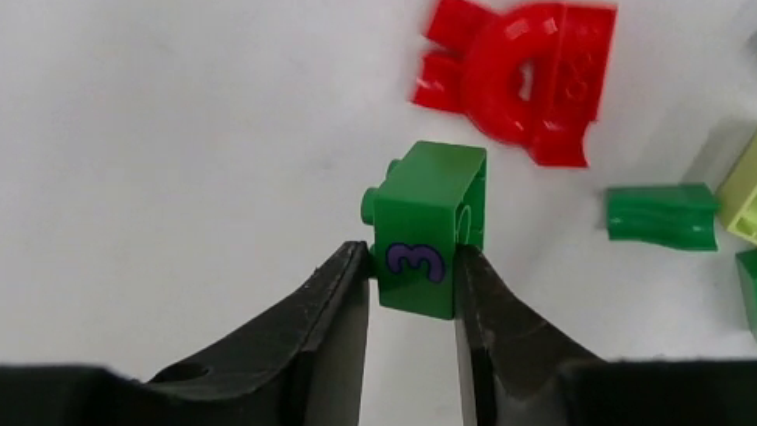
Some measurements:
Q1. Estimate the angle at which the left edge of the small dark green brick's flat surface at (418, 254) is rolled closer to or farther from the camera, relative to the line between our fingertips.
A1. Farther from the camera by 18 deg.

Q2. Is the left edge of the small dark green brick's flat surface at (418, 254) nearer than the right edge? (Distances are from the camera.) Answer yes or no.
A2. No.

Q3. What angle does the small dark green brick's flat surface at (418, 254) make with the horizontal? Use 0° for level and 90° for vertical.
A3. 11 deg.

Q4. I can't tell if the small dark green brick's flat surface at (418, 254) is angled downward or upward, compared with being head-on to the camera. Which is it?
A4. Downward.

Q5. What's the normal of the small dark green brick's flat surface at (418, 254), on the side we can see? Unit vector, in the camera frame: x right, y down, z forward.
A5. [-0.38, 0.45, -0.80]

